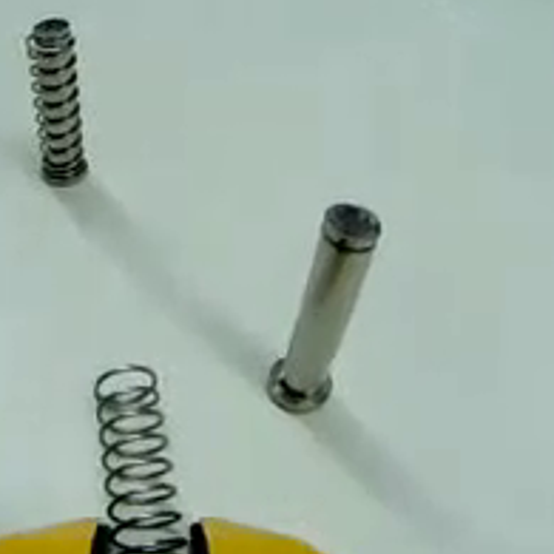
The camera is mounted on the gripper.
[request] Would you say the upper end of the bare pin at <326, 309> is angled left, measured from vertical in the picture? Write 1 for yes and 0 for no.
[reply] 0
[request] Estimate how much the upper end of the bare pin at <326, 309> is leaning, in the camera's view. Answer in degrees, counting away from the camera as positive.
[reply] -51
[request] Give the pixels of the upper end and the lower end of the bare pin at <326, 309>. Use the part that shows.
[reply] <359, 206> and <289, 412>
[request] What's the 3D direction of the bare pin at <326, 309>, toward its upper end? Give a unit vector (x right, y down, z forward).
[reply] [0.15, -0.67, -0.73]
